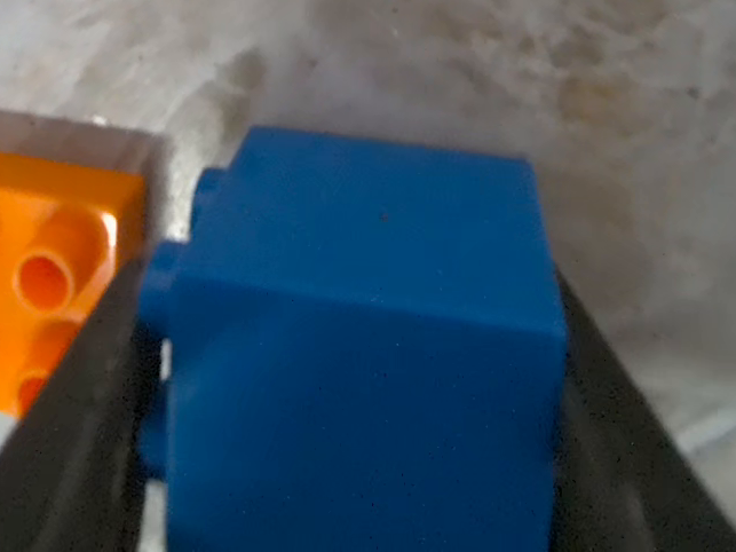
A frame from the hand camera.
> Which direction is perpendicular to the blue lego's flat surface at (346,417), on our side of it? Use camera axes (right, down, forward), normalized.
(-0.06, 0.47, -0.88)
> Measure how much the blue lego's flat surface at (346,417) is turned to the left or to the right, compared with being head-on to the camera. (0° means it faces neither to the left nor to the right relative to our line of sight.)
Left by 6°.
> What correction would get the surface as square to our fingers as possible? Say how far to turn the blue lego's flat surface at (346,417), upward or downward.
Turn it down by 25°.
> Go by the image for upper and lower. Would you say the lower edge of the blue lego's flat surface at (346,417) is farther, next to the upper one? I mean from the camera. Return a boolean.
True
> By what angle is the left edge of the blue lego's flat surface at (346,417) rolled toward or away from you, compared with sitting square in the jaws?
Away by 6°.
